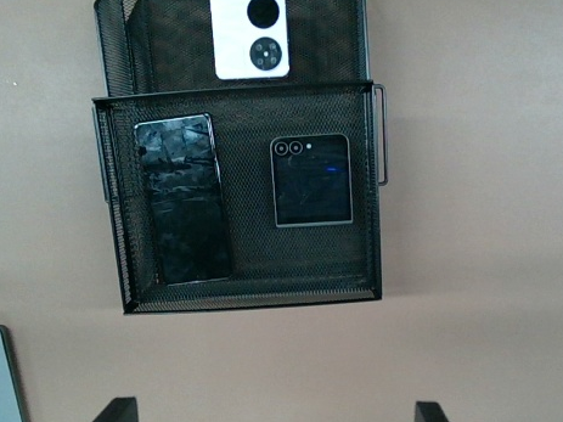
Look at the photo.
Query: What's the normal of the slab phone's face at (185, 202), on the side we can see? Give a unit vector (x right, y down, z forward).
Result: [-0.11, 0.17, -0.98]
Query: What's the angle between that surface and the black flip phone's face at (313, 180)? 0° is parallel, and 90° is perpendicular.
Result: 2°.
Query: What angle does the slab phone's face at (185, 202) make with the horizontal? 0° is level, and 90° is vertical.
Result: 4°.
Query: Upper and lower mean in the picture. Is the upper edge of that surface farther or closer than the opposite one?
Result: Closer.
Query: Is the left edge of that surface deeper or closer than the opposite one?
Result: Deeper.
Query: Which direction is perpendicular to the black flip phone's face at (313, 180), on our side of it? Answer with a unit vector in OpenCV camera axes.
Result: [-0.10, 0.12, -0.99]
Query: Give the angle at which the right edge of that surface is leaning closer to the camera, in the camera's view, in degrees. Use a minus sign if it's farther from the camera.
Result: 2
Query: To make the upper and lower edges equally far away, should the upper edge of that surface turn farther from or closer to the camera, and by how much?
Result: Turn it 3° farther from the camera.
